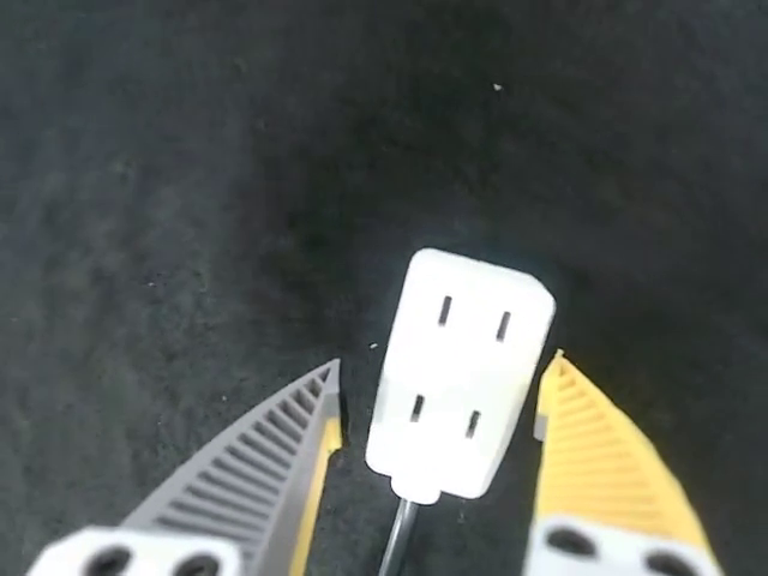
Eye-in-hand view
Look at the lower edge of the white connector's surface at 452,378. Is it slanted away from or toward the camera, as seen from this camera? Away
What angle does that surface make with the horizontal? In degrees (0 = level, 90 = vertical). 4 degrees
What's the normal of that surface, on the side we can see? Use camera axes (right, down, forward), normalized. [-0.10, 0.22, -0.97]
